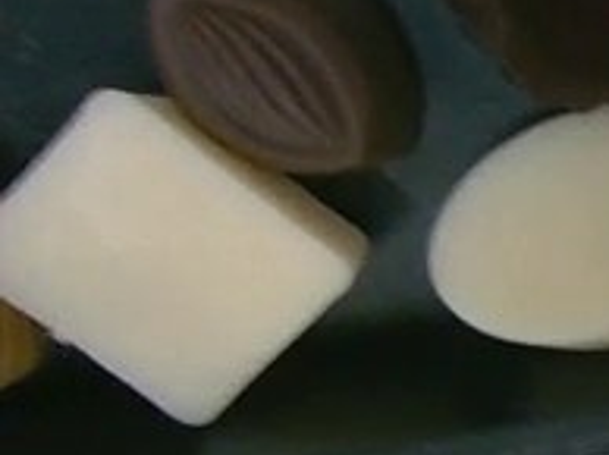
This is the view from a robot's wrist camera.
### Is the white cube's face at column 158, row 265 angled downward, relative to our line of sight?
yes

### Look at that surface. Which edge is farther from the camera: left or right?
left

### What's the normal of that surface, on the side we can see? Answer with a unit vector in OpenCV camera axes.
(-0.28, 0.15, -0.95)

